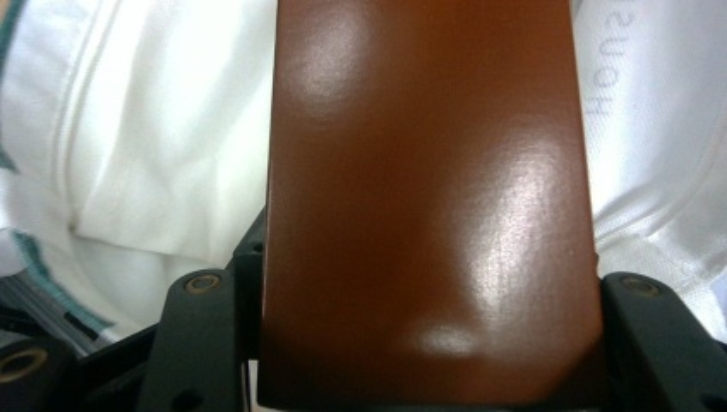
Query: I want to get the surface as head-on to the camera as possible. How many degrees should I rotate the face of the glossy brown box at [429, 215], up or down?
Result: Turn it down by 8°.
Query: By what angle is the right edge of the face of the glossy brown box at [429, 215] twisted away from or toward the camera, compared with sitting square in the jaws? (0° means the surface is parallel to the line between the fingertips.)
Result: Toward the camera by 2°.
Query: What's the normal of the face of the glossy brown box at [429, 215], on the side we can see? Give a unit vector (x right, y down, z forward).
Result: [-0.04, -0.17, -0.98]
